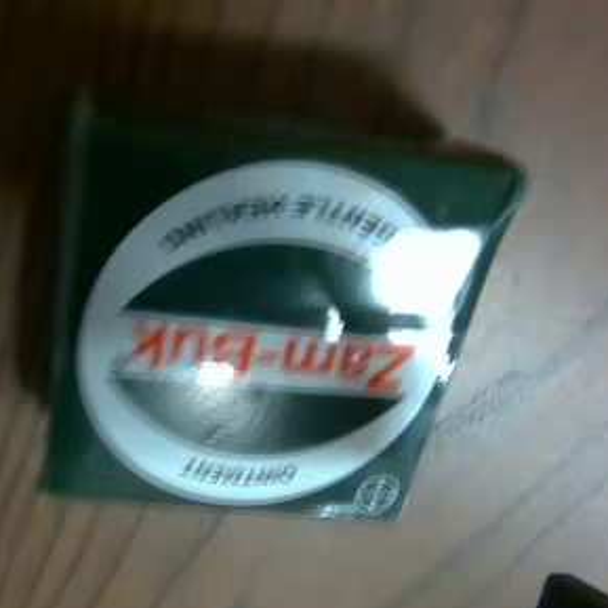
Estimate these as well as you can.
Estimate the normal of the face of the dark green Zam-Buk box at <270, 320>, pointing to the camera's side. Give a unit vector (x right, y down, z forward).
(0.26, 0.36, -0.90)
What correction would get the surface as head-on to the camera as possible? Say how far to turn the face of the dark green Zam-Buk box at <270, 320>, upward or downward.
turn it upward by 23 deg
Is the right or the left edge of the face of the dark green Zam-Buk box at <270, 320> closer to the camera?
the left edge
